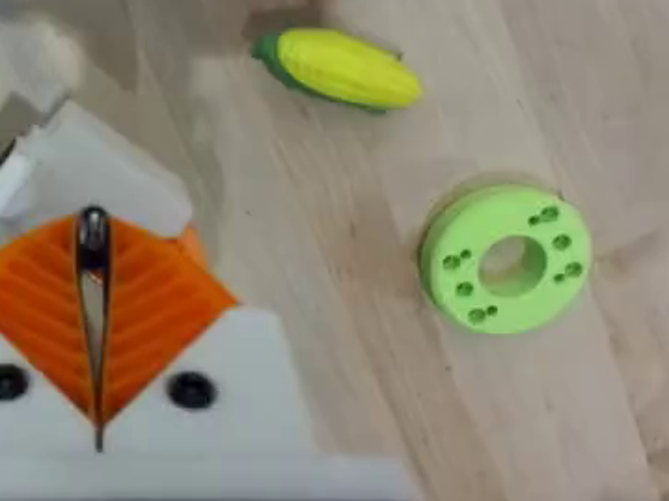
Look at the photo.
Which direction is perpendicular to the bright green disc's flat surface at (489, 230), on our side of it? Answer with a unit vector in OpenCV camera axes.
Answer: [0.31, 0.32, -0.90]
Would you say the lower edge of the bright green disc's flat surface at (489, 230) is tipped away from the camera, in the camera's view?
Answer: Yep.
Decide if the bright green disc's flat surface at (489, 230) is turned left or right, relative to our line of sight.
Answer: Right.
